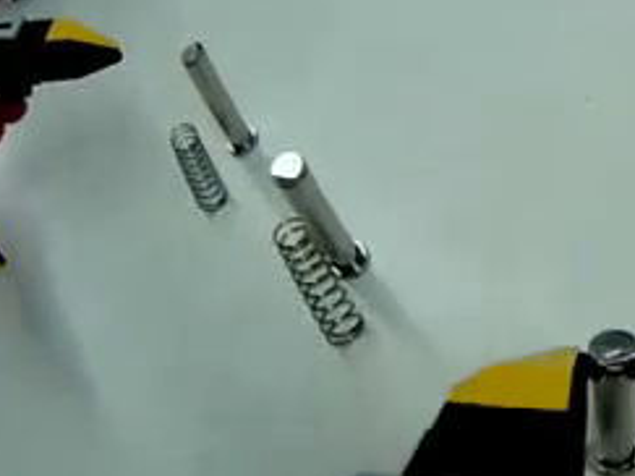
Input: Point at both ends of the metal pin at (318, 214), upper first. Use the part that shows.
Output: (278, 155) and (361, 272)
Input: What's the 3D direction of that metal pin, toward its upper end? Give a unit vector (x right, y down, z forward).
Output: x=-0.40, y=-0.49, z=-0.77
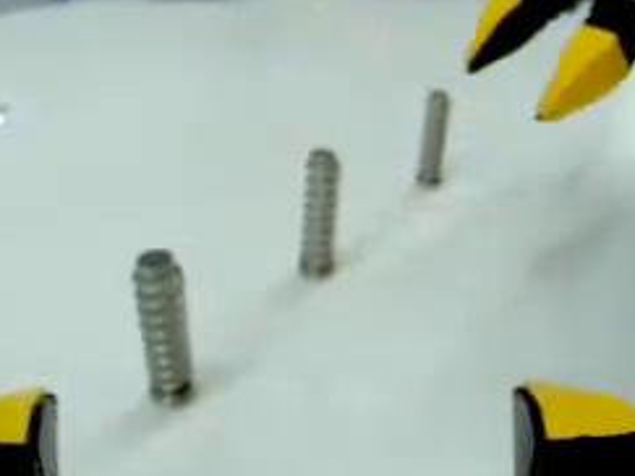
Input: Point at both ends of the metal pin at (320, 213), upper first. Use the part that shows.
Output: (324, 150) and (315, 276)
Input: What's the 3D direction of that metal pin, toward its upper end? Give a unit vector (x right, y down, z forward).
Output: x=0.05, y=-0.85, z=-0.53
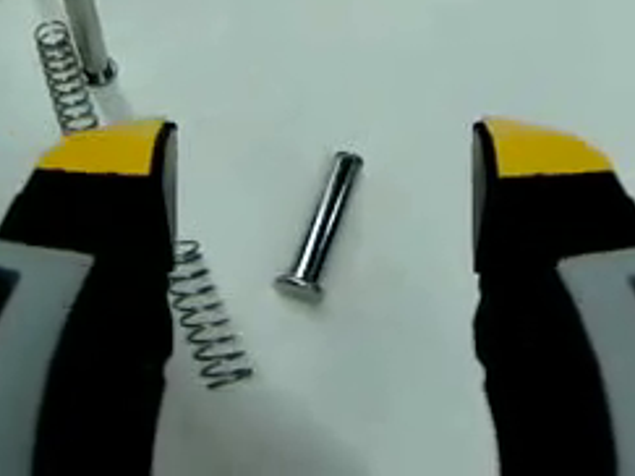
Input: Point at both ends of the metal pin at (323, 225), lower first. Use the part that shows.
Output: (296, 297) and (349, 152)
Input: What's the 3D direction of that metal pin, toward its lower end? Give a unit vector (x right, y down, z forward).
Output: x=-0.30, y=0.86, z=-0.41
